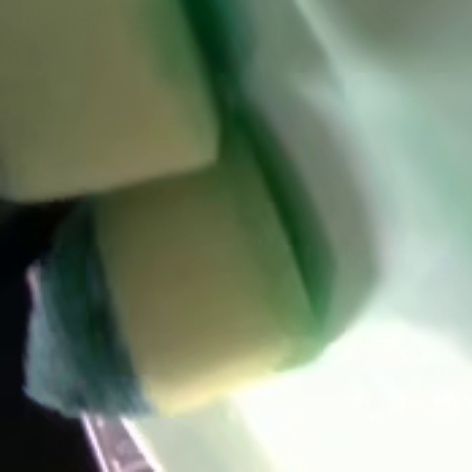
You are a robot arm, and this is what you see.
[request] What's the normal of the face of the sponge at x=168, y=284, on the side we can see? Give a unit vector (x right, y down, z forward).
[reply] [-0.37, 0.14, -0.92]
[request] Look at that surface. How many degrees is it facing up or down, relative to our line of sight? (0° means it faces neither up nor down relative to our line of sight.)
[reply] Down by 11 degrees.
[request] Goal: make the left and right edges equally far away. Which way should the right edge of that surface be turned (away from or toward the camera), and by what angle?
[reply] Turn it away from the camera by 25 degrees.
